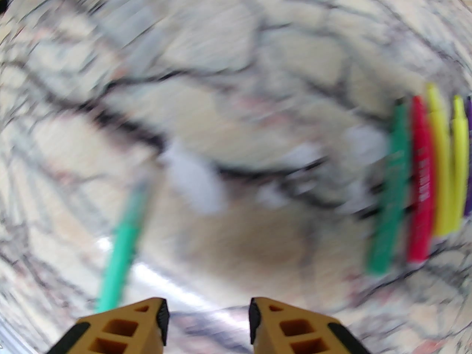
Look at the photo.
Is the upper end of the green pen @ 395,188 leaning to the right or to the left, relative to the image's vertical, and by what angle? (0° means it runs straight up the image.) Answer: 8 deg right
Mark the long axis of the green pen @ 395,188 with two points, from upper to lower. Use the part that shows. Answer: 399,98 and 375,275
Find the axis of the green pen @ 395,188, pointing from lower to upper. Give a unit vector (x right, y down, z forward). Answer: [0.20, -0.98, 0.05]
